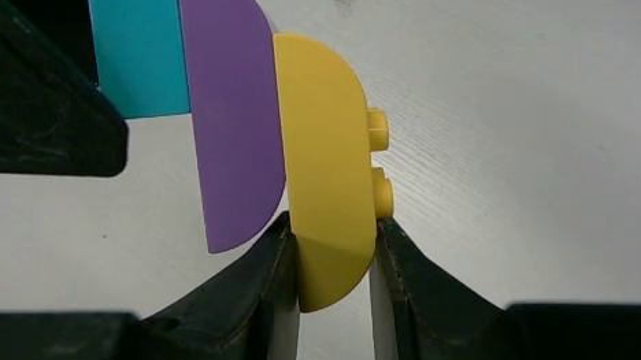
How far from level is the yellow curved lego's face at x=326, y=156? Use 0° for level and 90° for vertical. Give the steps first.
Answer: Normal (right, down, forward): (0.02, 0.18, -0.98)
Up: (-0.20, -0.28, -0.94)
Result: 30 deg
